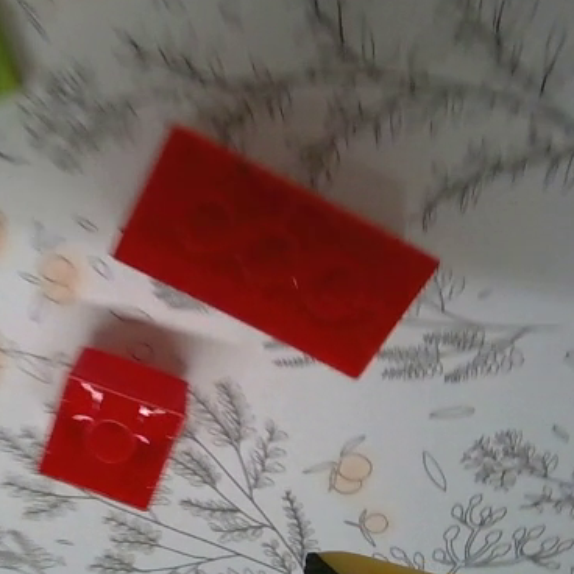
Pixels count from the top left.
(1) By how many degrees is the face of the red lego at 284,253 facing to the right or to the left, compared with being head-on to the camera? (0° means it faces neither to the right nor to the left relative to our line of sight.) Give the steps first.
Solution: Normal (right, down, forward): x=0.11, y=0.25, z=-0.96
Result: 6 deg to the right
